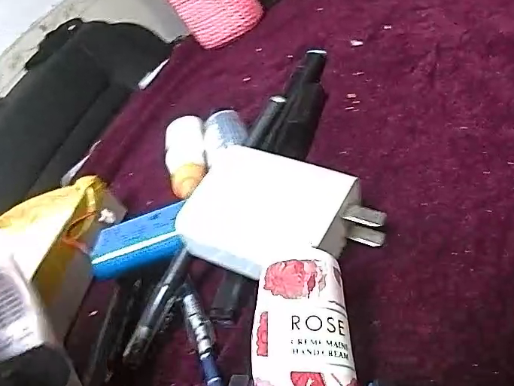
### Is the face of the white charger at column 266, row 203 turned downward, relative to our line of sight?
No

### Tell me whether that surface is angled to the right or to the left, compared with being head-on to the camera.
To the left

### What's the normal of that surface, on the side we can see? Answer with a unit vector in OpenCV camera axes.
(-0.25, -0.59, -0.77)

